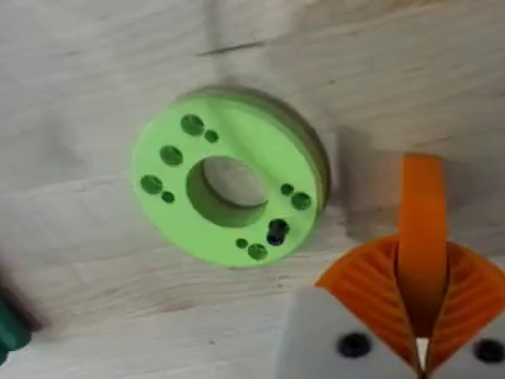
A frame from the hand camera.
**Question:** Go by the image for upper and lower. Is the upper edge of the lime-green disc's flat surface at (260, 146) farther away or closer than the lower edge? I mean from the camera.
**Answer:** closer

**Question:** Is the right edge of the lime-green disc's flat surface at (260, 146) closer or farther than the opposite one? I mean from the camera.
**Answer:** closer

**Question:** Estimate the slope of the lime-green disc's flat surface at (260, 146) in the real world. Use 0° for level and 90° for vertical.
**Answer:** 0 degrees

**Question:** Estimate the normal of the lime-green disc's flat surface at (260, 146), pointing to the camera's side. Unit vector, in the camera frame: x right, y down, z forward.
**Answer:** x=-0.25, y=0.44, z=-0.86

